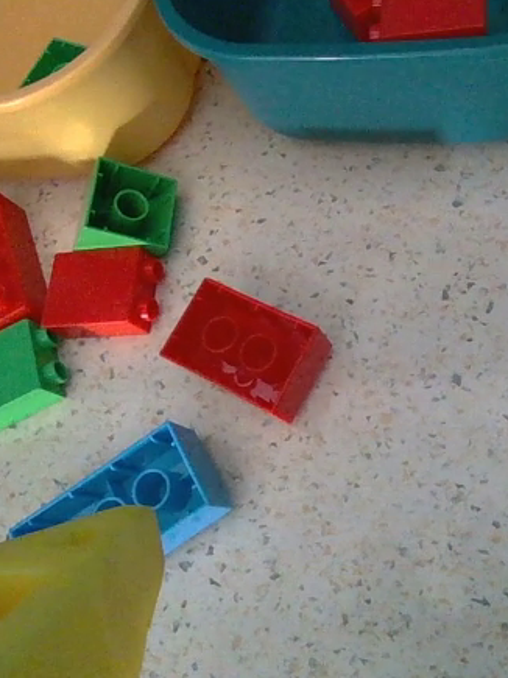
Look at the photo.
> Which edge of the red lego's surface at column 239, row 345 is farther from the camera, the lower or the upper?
Upper.
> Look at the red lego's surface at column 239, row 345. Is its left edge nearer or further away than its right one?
Further away.
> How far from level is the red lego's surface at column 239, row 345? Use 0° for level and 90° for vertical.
2°.
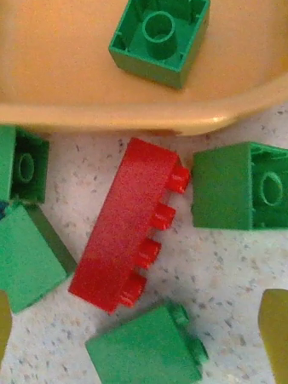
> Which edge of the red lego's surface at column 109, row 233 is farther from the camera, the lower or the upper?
Lower.
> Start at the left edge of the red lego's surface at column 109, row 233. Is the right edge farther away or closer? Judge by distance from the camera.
Closer.
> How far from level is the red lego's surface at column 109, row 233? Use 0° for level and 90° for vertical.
7°.
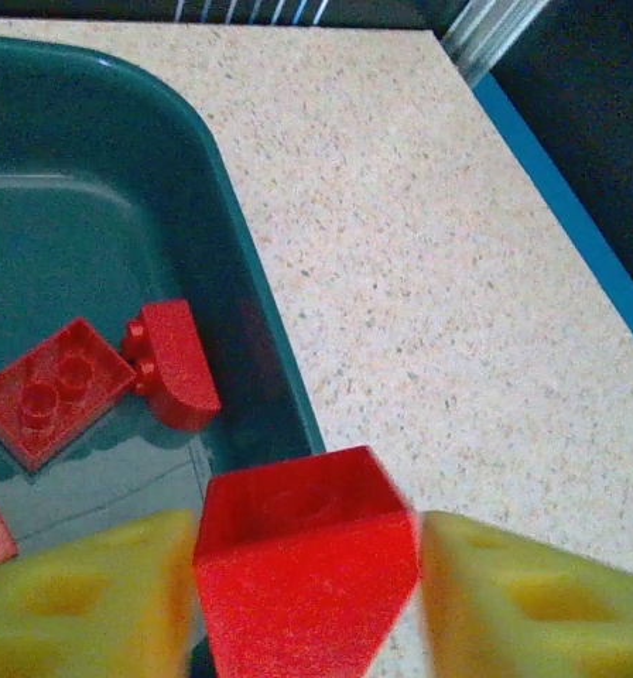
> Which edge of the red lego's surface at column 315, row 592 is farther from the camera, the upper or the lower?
Lower.
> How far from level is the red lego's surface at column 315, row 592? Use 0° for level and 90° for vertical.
49°.
